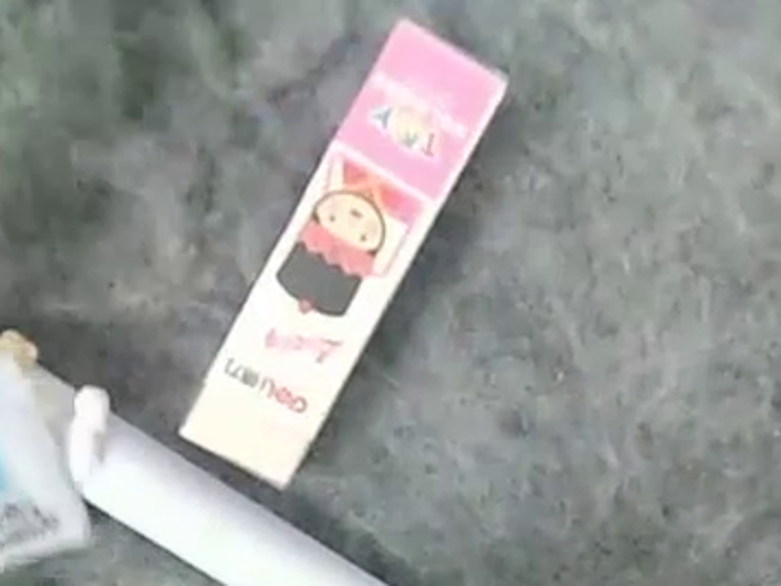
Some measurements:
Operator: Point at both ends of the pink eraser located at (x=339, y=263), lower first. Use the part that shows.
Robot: (x=229, y=462) and (x=458, y=46)
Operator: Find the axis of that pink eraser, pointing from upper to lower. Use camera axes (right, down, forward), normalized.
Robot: (-0.50, 0.86, -0.08)
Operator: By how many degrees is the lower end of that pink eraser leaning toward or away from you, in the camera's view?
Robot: Toward by 5 deg
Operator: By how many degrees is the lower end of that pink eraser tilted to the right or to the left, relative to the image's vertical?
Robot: Left by 29 deg
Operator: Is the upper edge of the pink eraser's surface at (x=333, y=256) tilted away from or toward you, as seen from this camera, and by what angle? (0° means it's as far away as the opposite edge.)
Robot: Away by 6 deg
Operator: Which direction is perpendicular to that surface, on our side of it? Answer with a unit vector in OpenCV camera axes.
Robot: (0.05, -0.07, -1.00)
